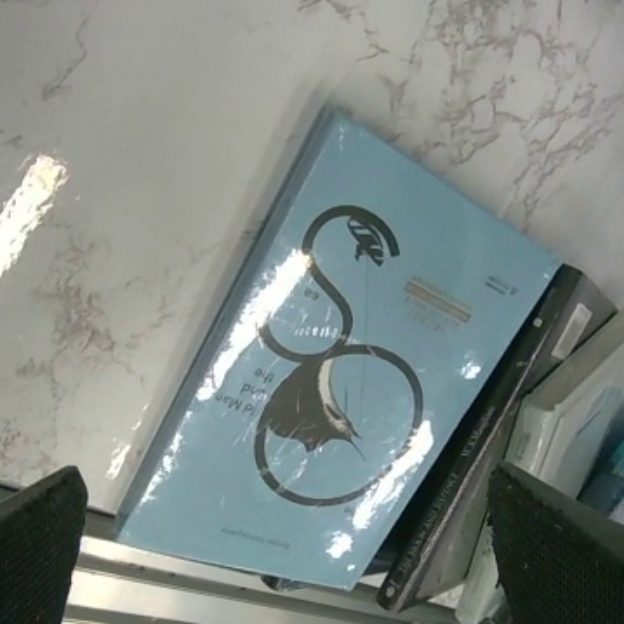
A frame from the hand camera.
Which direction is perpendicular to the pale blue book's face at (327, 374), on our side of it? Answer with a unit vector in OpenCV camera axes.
(0.39, 0.34, -0.85)
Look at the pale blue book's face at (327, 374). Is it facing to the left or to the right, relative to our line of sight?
right
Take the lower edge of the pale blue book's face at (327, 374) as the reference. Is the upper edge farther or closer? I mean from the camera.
closer
